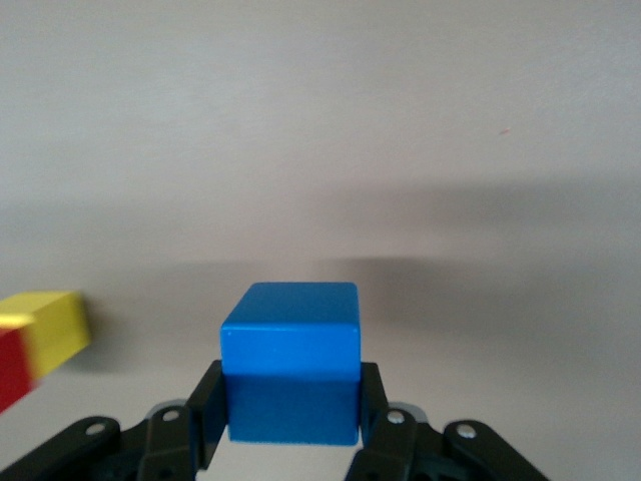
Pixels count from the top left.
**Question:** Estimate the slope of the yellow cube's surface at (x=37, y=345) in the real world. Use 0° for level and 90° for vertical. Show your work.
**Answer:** Normal (right, down, forward): (0.99, -0.06, -0.14)
Up: (-0.11, 0.25, -0.96)
Result: 89°

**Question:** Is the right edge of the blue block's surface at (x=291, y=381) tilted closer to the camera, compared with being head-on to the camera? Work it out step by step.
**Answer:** Normal (right, down, forward): (-0.07, 0.20, -0.98)
Result: yes

